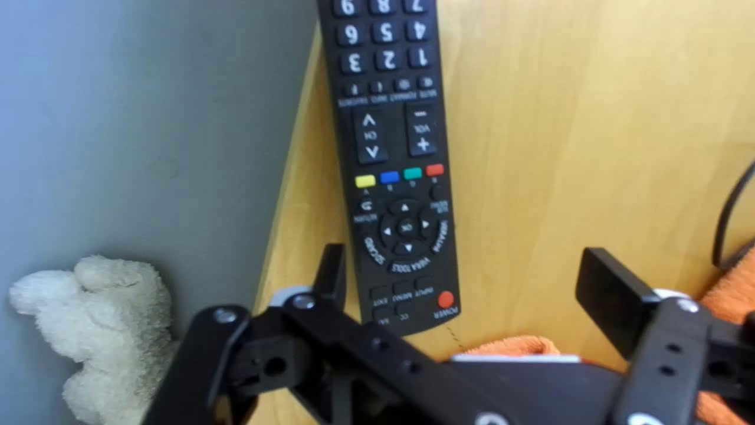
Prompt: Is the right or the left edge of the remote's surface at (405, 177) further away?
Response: Right

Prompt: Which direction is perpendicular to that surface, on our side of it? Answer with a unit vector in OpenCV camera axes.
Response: [0.30, 0.20, -0.93]

